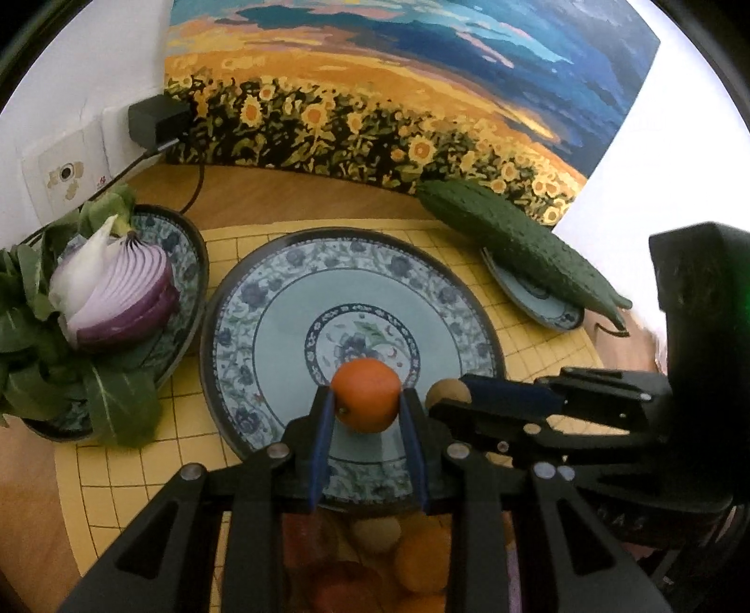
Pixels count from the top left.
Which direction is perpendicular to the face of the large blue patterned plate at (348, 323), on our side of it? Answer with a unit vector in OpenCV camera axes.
(0.30, -0.56, -0.77)
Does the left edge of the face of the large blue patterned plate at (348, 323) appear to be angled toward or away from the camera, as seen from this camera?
Toward the camera.
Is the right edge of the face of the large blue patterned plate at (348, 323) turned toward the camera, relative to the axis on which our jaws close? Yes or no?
No.
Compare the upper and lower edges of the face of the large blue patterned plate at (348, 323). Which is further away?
The upper edge.
